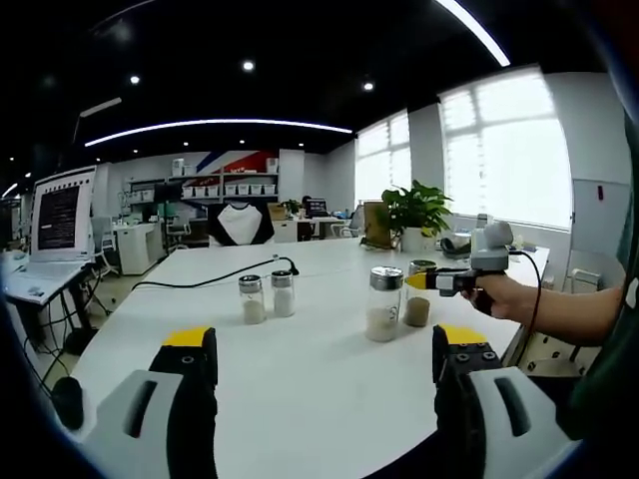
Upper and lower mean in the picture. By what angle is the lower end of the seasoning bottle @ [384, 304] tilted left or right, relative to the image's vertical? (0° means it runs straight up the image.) Left by 5°.
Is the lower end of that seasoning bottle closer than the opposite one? Nope.
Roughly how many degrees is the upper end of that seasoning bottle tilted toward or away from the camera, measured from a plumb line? Away from the camera by 1°.
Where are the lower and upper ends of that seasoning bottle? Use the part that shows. [380, 341] and [386, 266]
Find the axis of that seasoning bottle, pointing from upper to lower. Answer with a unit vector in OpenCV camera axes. x=0.02, y=0.99, z=0.13
